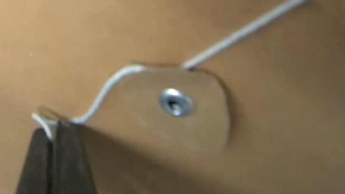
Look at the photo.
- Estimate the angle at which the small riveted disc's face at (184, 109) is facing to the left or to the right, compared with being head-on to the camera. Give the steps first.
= Normal (right, down, forward): [-0.13, 0.75, -0.65]
Result: 10° to the left.
